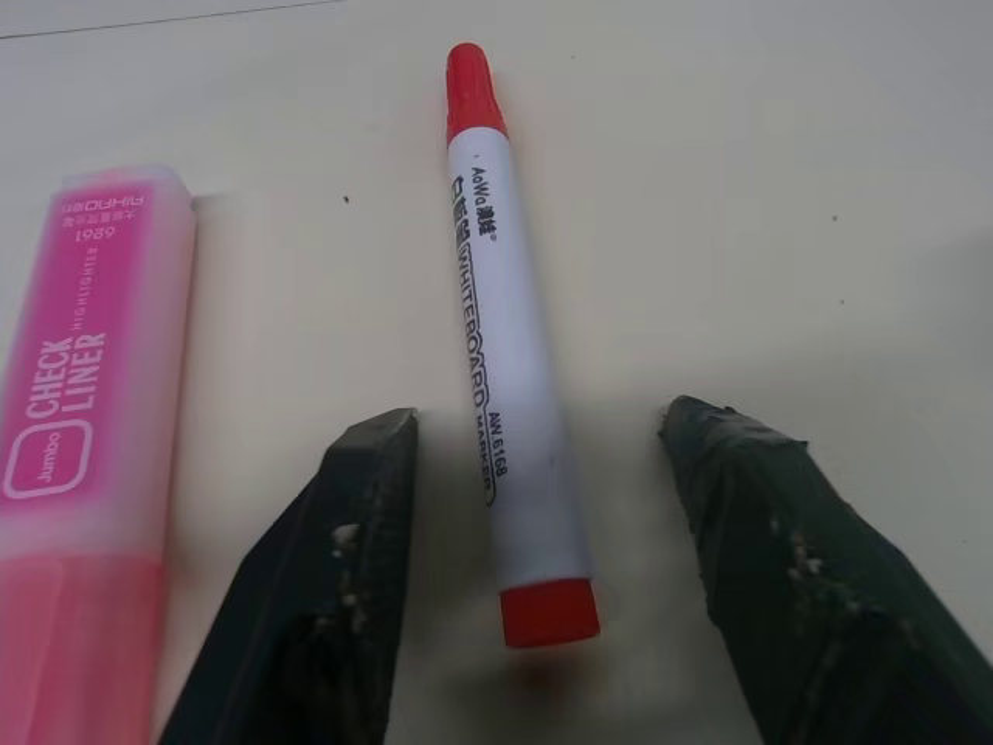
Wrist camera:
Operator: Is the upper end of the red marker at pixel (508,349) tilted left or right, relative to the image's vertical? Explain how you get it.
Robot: Ends: upper (461,44); lower (554,646)
Result: Left
